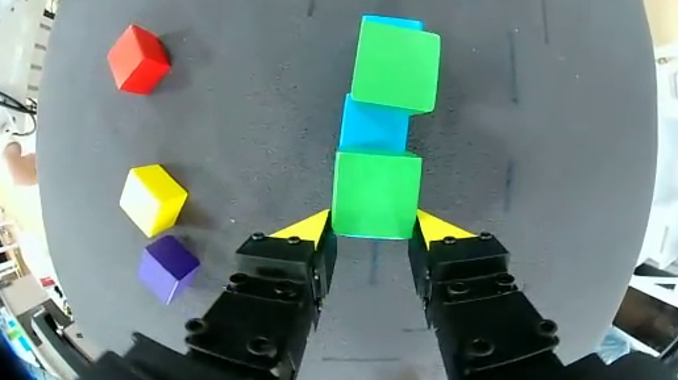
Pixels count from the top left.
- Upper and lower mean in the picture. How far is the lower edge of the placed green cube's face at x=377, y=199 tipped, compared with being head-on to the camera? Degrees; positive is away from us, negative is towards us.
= 18
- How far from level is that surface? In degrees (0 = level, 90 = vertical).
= 4°
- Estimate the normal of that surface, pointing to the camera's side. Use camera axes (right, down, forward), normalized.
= [-0.08, 0.27, -0.96]
